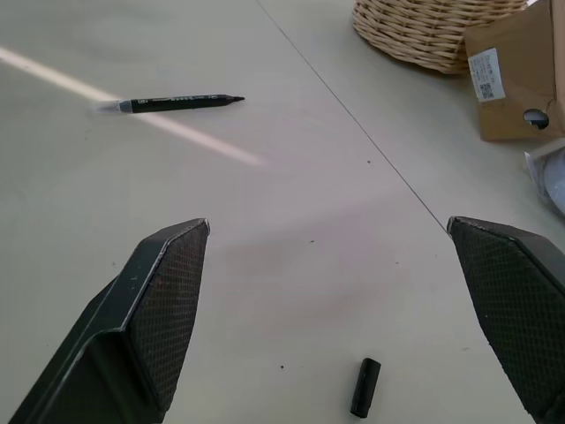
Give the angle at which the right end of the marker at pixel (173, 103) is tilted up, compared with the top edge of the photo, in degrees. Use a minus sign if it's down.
4
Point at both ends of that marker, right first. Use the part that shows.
(244, 98) and (96, 109)
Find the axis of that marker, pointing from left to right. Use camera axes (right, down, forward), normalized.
[0.92, -0.17, 0.34]
